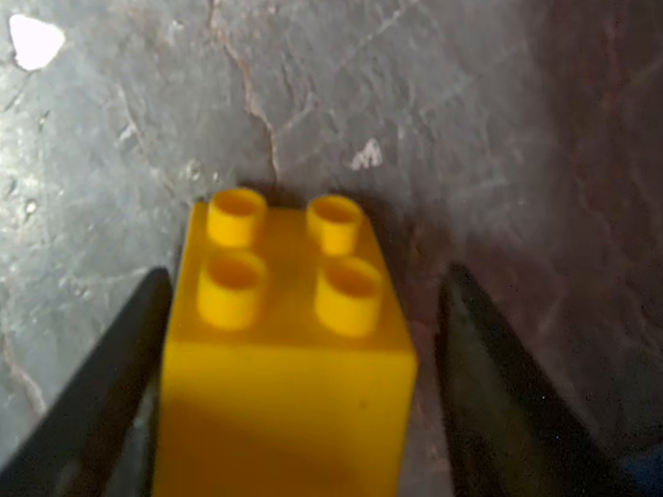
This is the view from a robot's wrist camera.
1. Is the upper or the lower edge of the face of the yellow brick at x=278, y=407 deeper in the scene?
Lower
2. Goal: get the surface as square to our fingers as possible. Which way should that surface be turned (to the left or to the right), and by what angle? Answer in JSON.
{"turn": "left", "degrees": 3}
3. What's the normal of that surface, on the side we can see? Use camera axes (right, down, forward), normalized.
(0.12, 0.55, -0.83)
